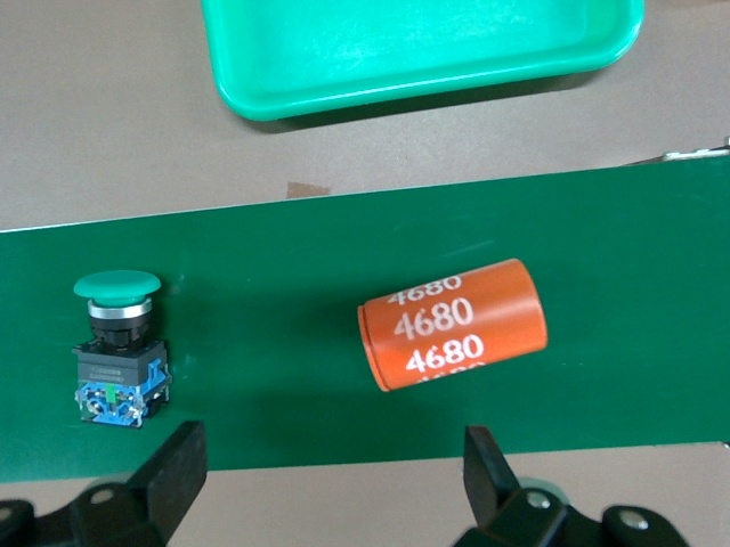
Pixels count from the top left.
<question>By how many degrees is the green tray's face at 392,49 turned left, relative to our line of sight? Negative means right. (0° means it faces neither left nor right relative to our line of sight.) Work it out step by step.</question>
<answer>Normal (right, down, forward): (-0.08, 0.11, -0.99)
Result: 1</answer>
